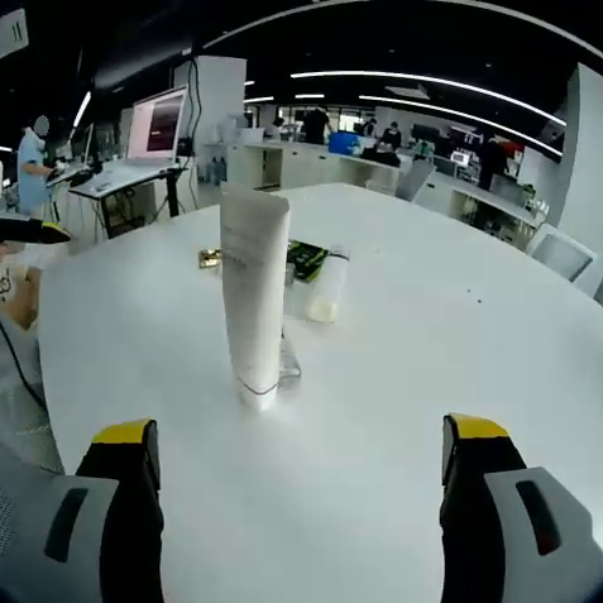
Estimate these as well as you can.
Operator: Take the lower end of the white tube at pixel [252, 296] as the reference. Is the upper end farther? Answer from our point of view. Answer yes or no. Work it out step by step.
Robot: Ends: upper [249, 183]; lower [260, 410]
Axis, lower to upper (right, down, forward): [0.06, -0.84, -0.53]
Result: No.
